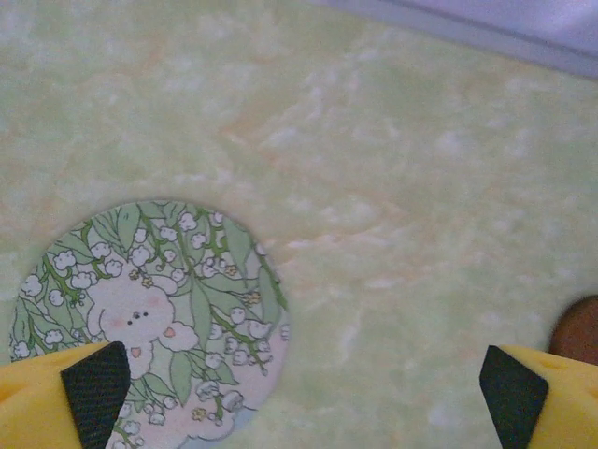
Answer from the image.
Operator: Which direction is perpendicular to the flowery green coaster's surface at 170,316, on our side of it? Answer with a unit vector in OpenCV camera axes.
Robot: (0.19, -0.04, -0.98)
